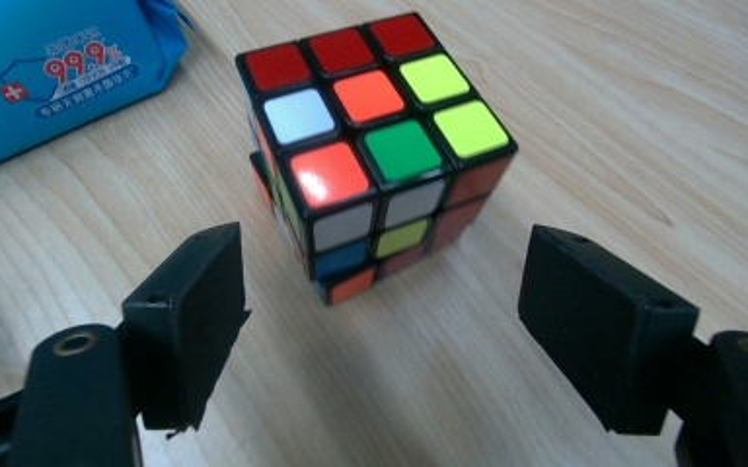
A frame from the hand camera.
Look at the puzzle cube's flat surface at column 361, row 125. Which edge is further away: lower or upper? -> upper
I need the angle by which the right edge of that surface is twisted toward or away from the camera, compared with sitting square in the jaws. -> away by 2°
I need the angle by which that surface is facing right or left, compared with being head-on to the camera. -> right by 7°
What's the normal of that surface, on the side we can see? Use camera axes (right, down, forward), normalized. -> [0.12, -0.42, -0.90]
